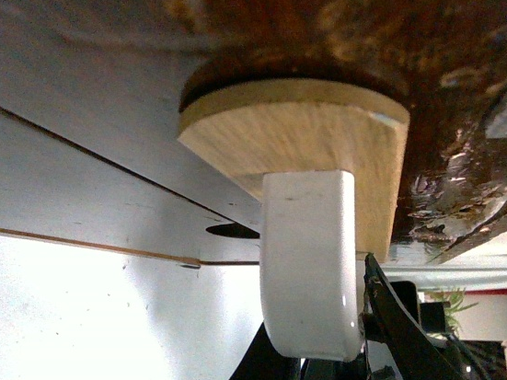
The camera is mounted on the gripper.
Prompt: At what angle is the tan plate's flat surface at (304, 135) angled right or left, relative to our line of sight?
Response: 2° left

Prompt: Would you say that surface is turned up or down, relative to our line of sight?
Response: Down

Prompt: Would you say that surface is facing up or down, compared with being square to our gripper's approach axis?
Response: Down

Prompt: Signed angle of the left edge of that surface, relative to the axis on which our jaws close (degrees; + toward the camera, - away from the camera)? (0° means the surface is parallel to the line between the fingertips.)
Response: -1

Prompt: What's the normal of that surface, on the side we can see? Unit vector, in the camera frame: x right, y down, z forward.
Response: x=-0.06, y=0.93, z=-0.36

